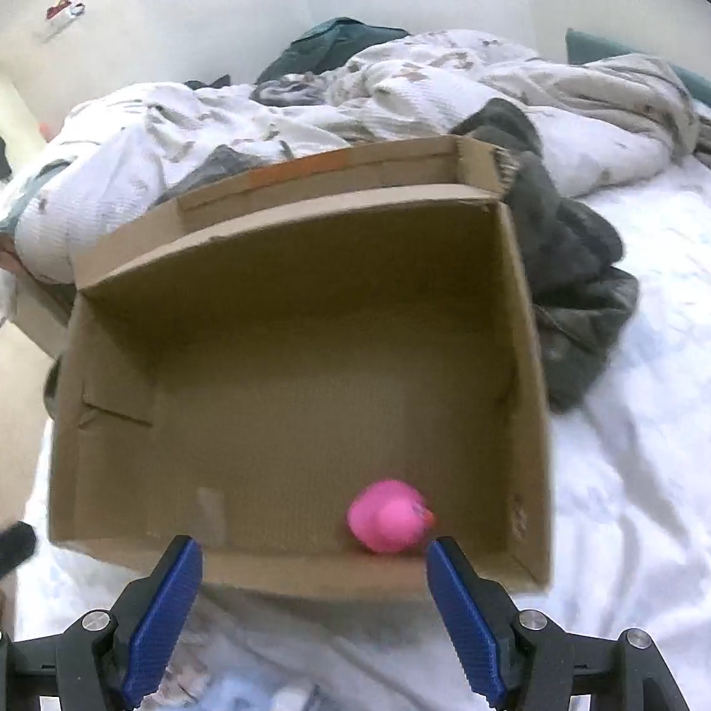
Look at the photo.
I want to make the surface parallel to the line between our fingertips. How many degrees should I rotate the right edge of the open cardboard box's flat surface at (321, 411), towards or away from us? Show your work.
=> Normal (right, down, forward): x=-0.21, y=-0.38, z=-0.90
Line between the fingertips: x=1.00, y=0.01, z=0.10
Result: Turn it away from us by 18°
